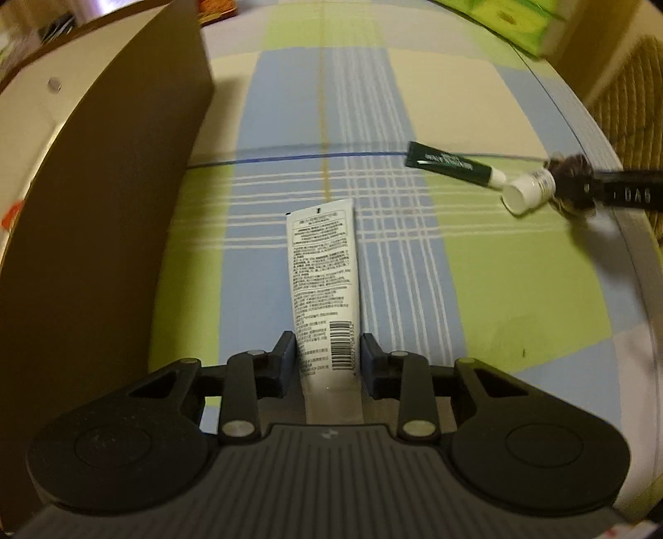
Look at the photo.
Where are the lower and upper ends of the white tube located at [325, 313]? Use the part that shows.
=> [332, 425] and [319, 200]
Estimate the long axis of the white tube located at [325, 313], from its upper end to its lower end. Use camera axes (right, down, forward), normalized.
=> x=0.06, y=0.92, z=-0.39
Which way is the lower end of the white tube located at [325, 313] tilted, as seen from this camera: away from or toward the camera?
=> Toward
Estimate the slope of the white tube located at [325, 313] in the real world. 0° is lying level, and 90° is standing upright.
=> 3°
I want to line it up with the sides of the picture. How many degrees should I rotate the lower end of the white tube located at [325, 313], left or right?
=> Turn it 3° left
